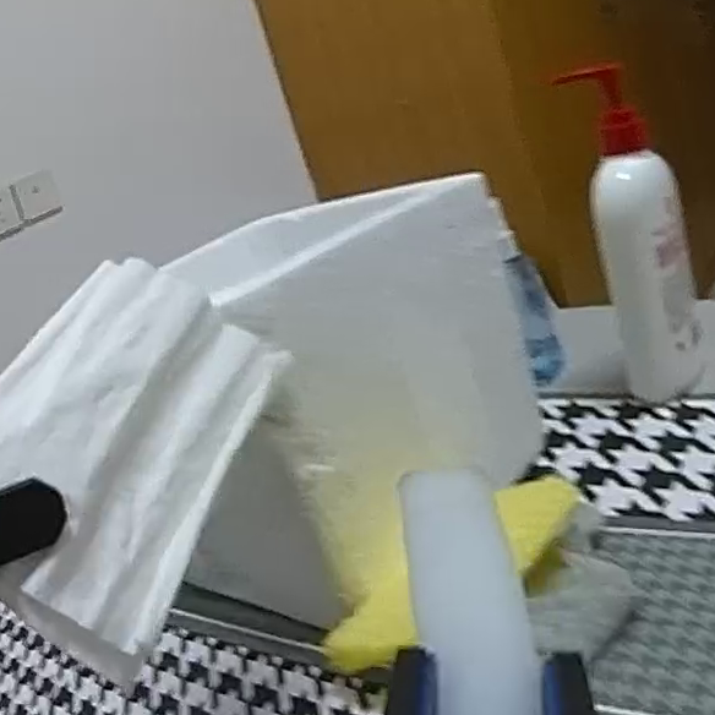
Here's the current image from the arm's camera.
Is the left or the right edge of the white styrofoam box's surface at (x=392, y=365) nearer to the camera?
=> Left.
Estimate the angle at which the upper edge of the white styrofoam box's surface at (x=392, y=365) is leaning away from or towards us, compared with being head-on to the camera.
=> 0 degrees.
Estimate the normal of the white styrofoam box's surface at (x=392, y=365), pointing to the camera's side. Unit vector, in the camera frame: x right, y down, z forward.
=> (0.71, -0.01, -0.70)
